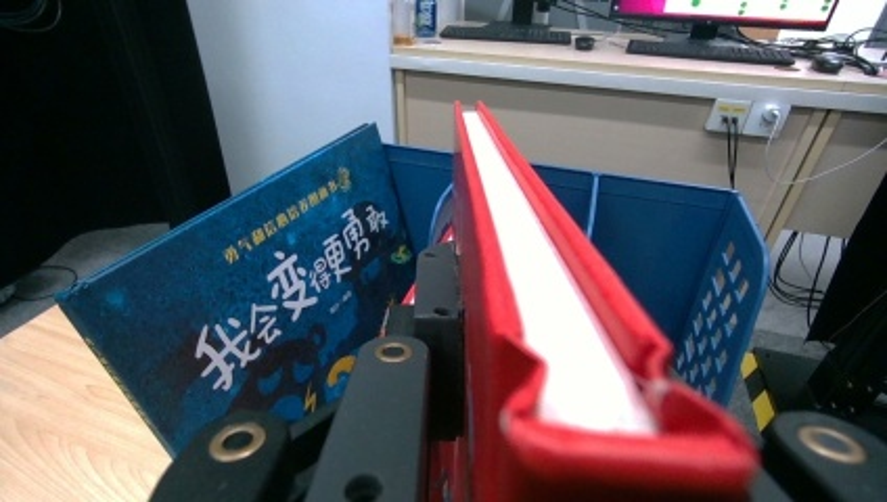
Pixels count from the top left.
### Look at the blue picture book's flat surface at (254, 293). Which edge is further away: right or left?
right

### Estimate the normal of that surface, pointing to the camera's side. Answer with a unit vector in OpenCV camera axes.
(0.89, 0.02, -0.45)

